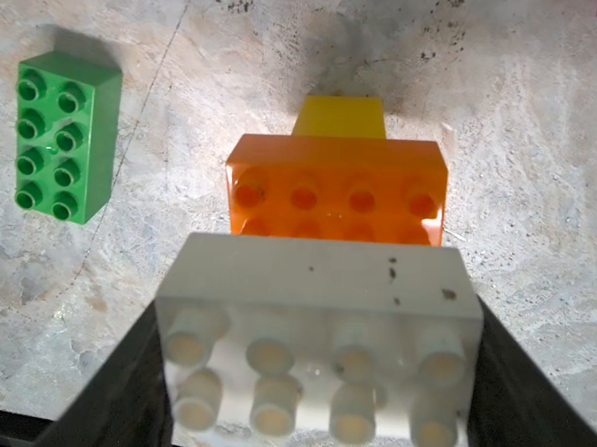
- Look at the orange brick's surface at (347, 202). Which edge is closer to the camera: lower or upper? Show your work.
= Normal (right, down, forward): [-0.14, 0.41, -0.90]
Result: Upper.
